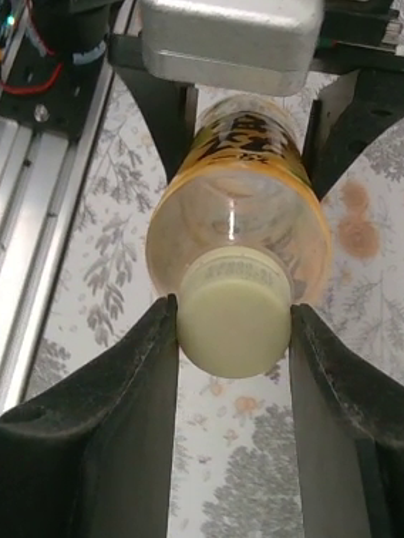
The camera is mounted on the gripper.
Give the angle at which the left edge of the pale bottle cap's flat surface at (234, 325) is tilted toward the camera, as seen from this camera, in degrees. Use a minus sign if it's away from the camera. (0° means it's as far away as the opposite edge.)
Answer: -2
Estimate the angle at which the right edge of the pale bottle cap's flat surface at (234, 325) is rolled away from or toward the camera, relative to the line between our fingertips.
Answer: 0 degrees
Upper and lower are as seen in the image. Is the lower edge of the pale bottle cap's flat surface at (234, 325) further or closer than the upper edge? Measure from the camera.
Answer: further
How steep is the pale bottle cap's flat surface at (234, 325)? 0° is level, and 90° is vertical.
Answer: 46 degrees
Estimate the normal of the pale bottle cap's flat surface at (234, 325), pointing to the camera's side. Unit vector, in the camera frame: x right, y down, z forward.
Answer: x=-0.08, y=0.43, z=-0.90
